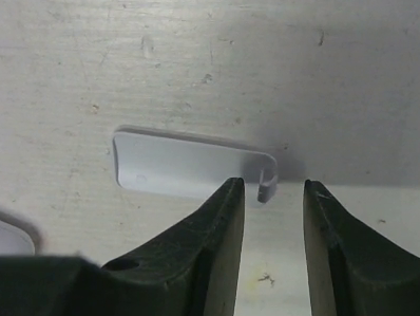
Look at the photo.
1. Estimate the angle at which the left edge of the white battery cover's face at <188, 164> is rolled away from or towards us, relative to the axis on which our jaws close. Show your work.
Normal (right, down, forward): [-0.18, 0.60, -0.78]
Line between the fingertips: [0.99, 0.01, -0.16]
Result: 3 degrees away from us
